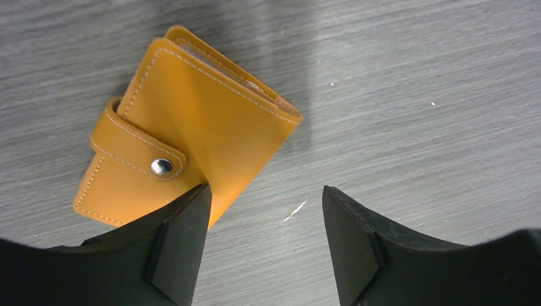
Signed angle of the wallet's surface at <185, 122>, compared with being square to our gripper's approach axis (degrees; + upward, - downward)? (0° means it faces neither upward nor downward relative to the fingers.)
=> 13
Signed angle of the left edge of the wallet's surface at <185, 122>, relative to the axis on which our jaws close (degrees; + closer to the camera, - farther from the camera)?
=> 12
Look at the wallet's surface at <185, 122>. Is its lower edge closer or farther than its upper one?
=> farther
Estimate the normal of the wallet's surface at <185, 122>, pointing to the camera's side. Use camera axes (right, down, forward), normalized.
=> x=0.22, y=0.59, z=-0.78
